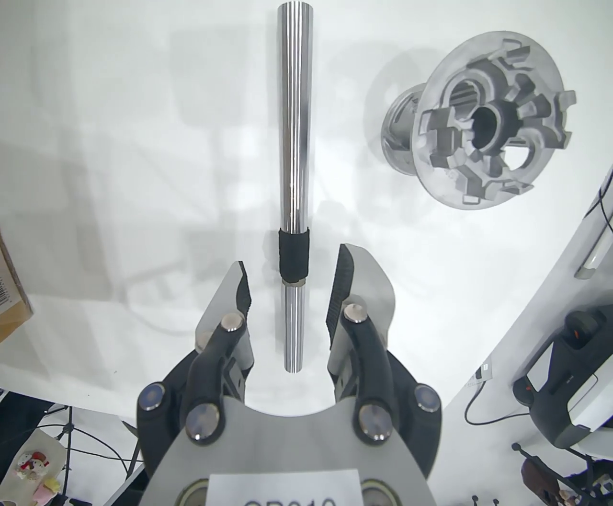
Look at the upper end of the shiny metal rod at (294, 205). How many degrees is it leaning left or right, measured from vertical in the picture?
0°

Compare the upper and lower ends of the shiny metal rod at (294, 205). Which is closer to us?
upper

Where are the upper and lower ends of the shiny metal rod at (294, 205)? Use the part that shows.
(295, 1) and (293, 373)

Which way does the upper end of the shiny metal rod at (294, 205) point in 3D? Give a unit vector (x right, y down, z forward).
(0.03, -0.89, -0.45)

